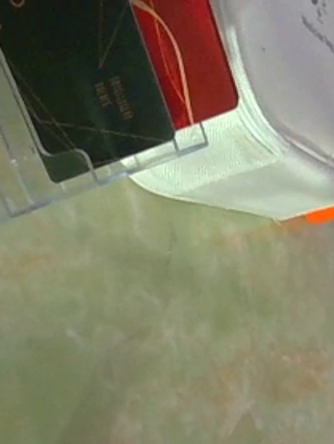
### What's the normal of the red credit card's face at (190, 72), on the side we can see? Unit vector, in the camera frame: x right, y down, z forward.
x=0.20, y=0.06, z=-0.98

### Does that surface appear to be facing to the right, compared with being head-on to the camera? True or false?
true

